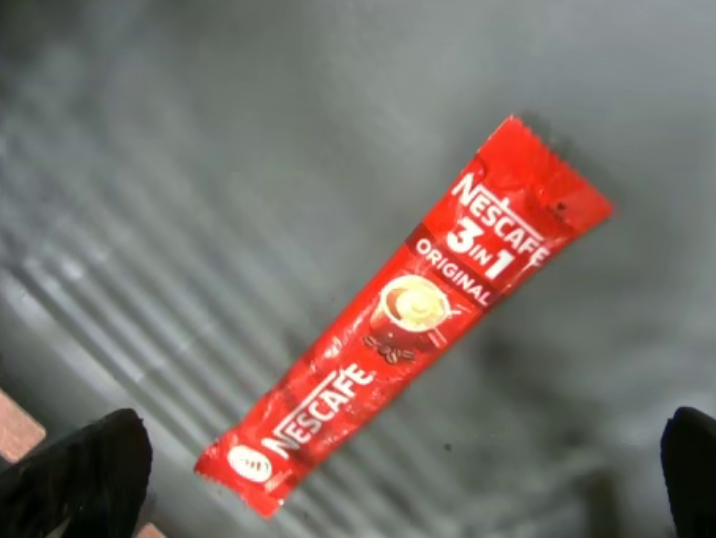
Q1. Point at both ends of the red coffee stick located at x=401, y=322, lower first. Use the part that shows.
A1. x=226, y=503 and x=560, y=155

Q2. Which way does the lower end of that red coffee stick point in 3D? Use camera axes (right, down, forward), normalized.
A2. (-0.58, 0.68, 0.44)

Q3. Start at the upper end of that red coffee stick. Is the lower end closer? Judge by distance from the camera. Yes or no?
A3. no

